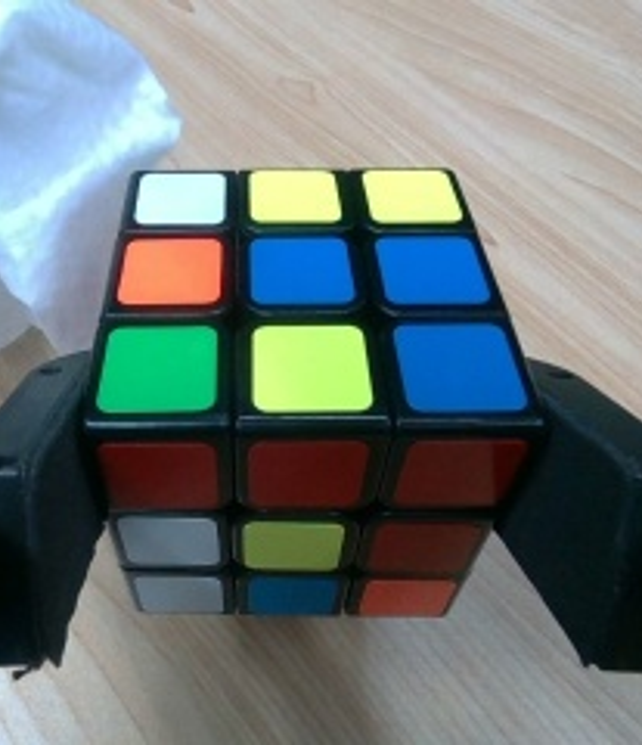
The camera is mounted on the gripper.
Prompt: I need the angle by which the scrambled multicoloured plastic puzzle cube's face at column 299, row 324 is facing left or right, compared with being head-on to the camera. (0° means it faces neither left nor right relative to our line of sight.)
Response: Right by 4°

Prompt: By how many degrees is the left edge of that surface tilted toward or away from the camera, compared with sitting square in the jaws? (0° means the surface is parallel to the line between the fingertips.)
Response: Away by 2°

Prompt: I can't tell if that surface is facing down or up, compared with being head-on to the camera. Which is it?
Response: Up

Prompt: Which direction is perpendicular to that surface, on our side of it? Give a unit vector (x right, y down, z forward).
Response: x=0.08, y=-0.64, z=-0.77

